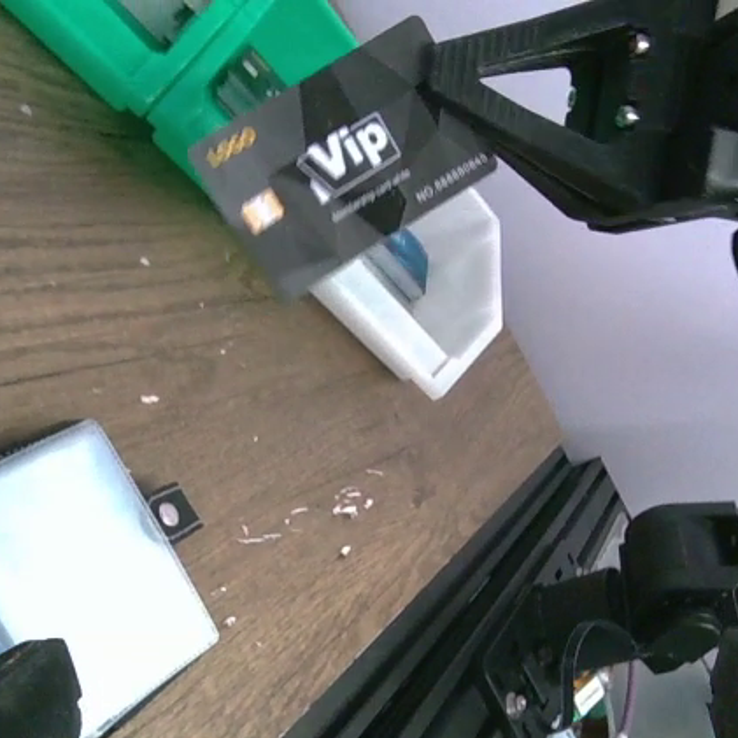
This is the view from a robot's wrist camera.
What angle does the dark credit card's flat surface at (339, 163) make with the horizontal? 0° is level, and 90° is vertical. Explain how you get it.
Normal (right, down, forward): x=0.18, y=-0.02, z=-0.98
Up: x=0.74, y=-0.44, z=-0.51
Result: 50°

